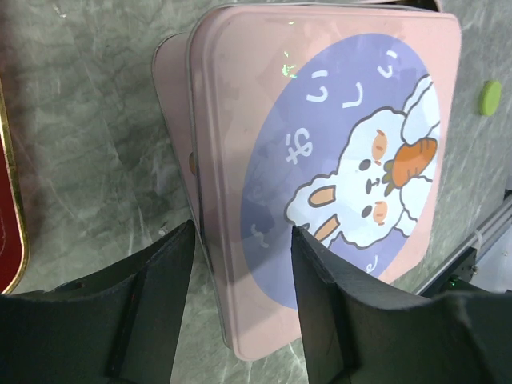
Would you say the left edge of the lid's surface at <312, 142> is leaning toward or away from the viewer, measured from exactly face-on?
Toward
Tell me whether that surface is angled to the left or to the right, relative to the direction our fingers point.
Right
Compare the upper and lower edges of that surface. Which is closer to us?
Upper
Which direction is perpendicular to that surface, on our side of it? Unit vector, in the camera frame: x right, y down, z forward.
(0.53, 0.30, -0.79)
